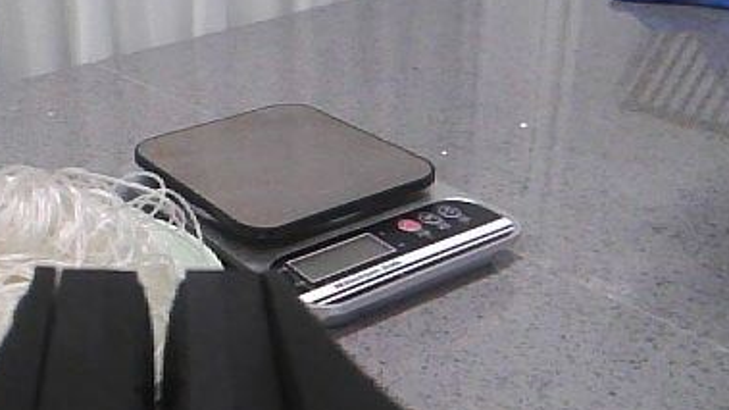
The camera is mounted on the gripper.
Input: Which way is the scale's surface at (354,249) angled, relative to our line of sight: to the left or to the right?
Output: to the right
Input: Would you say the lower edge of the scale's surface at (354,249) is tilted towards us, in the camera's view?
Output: yes
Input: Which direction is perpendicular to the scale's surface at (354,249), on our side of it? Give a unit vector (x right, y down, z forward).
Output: x=0.13, y=-0.85, z=-0.52
